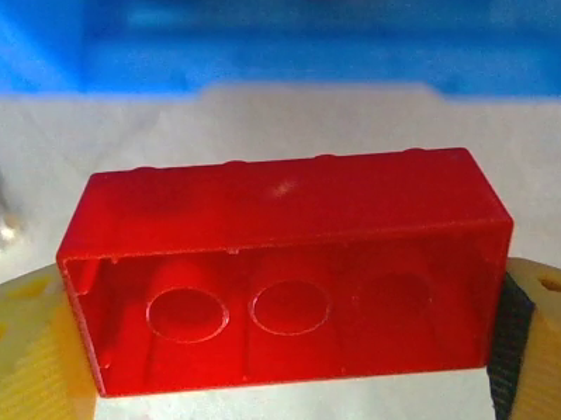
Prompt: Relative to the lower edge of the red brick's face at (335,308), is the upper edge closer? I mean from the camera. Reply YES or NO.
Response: YES

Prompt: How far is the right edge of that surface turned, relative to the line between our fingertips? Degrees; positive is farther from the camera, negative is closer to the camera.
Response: 3

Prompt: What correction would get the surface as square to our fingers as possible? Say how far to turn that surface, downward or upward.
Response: turn it downward by 6°

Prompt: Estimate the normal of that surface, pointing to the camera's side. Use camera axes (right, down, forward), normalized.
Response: (0.03, 0.54, -0.84)

